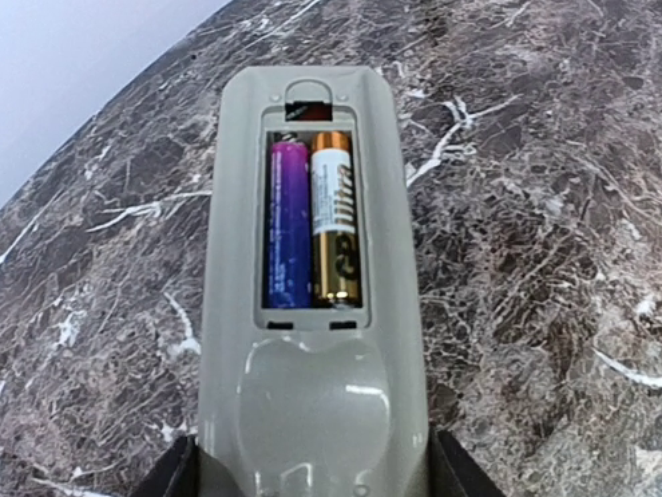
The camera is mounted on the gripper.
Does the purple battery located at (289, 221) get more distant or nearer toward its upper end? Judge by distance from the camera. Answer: more distant
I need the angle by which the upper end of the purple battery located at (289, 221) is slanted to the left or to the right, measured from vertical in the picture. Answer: to the right by 1°
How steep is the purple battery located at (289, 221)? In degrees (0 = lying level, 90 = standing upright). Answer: 9°
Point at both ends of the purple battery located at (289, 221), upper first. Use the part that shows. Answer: (291, 134) and (288, 307)
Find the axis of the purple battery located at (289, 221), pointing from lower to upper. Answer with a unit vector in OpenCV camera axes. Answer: (-0.03, -0.93, 0.38)
